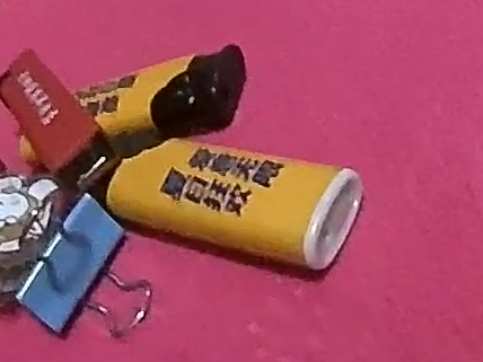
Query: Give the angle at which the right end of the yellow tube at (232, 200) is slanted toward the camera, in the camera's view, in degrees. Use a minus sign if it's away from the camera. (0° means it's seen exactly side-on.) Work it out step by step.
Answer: Ends: right (356, 228); left (110, 170)
Axis, left to right (right, down, forward): x=0.75, y=0.15, z=-0.64
Result: 42
